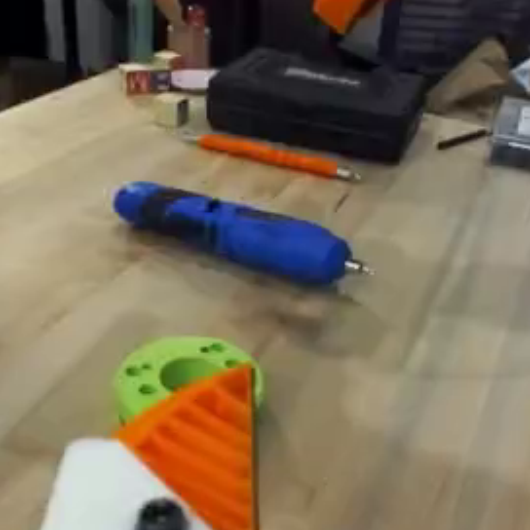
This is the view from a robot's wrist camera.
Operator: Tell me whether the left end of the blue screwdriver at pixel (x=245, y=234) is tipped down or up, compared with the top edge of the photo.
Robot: up
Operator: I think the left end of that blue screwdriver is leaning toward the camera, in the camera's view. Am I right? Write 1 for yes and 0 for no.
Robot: 0
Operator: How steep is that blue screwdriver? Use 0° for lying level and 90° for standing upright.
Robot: 1°
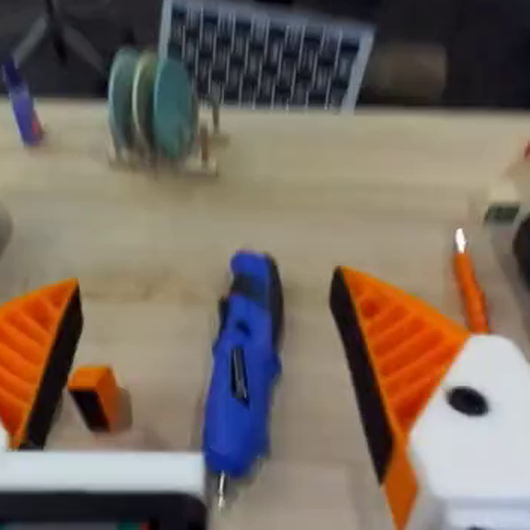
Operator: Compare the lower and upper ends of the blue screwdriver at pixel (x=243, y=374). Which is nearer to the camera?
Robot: the lower end
